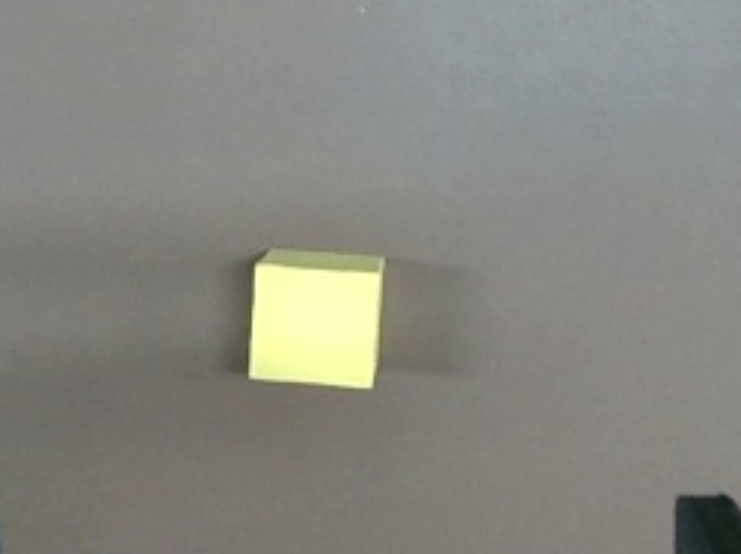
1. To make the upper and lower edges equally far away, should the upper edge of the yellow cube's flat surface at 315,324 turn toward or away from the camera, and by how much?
Turn it 12° away from the camera.
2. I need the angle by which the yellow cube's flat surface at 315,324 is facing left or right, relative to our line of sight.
6° left.
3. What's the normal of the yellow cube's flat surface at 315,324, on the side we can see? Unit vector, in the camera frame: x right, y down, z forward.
x=-0.06, y=0.16, z=-0.98
